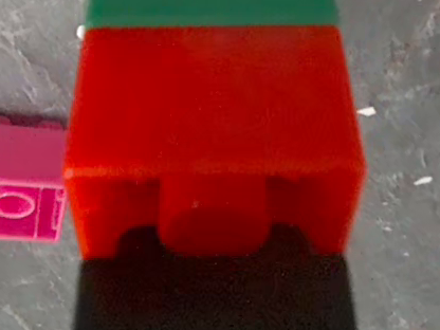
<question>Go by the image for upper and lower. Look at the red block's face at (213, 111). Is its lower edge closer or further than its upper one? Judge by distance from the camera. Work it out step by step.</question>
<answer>Normal (right, down, forward): (0.02, -0.51, -0.86)
Result: Closer.</answer>
